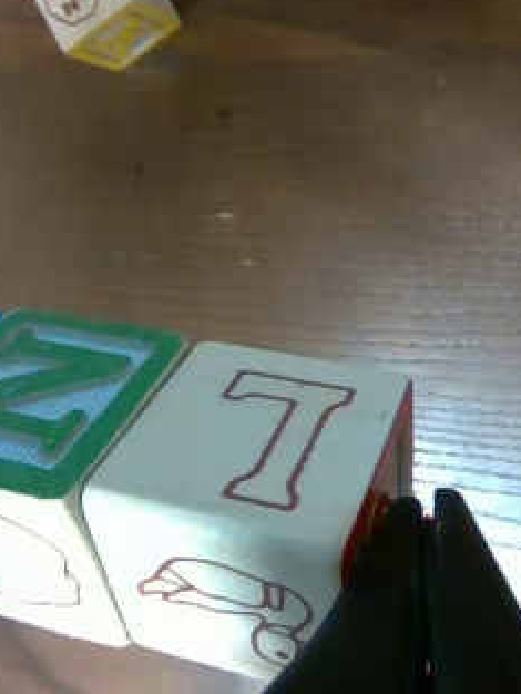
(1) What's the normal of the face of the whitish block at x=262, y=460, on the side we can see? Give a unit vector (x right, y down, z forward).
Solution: [-0.11, -0.75, -0.65]
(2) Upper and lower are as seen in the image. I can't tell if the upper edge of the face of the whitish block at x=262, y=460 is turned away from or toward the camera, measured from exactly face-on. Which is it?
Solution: away
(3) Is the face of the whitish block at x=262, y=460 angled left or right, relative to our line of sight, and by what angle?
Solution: 8° left
